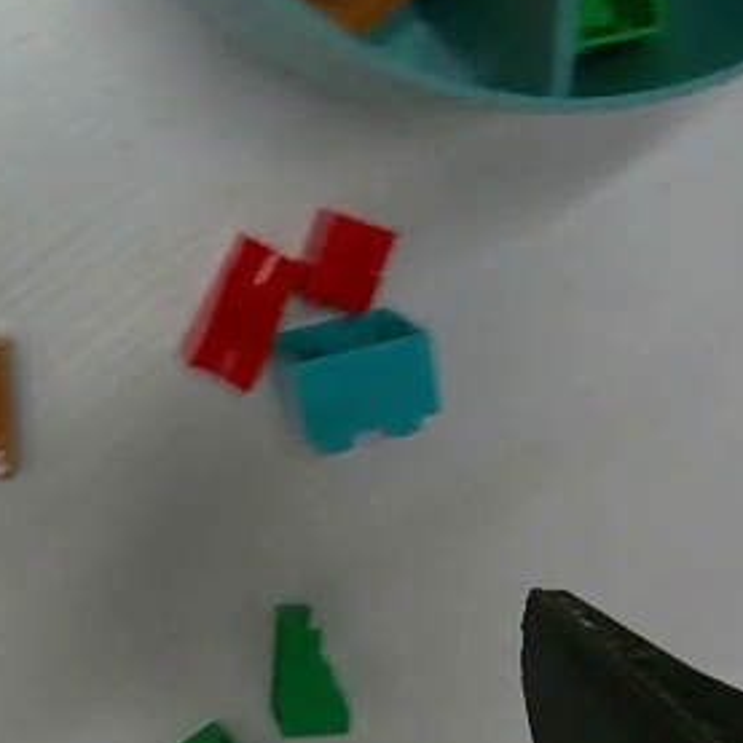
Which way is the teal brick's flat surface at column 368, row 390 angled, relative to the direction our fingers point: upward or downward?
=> up
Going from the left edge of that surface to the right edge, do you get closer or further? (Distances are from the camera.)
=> further
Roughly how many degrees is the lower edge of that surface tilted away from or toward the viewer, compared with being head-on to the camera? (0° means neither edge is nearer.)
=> 16° away
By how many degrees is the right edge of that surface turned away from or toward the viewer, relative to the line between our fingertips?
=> 10° away
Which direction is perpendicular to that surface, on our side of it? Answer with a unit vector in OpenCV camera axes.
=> [0.25, 0.25, -0.93]
